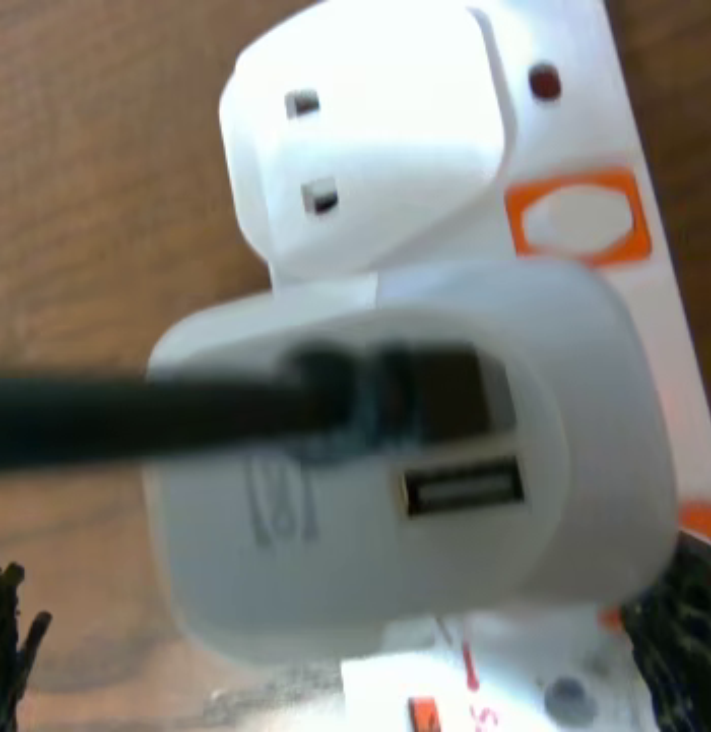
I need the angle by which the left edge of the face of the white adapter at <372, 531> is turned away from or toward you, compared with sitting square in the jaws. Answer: away by 19°
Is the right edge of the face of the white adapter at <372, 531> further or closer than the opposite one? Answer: closer
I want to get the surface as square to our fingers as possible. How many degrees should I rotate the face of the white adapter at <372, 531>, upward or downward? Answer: turn it down by 27°
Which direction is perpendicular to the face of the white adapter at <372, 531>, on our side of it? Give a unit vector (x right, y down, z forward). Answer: (-0.24, -0.04, -0.97)
